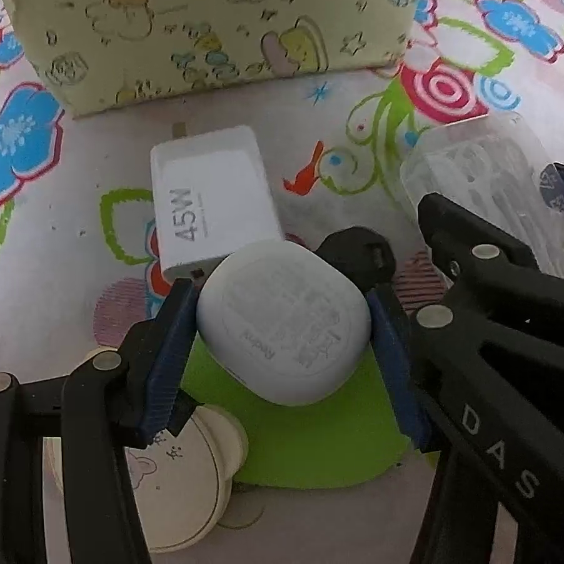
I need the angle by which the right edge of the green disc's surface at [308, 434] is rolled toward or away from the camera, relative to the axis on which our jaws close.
Toward the camera by 1°.
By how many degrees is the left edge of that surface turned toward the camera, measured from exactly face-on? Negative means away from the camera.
4
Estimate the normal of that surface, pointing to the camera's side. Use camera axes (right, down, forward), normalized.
[0.00, -0.29, -0.96]
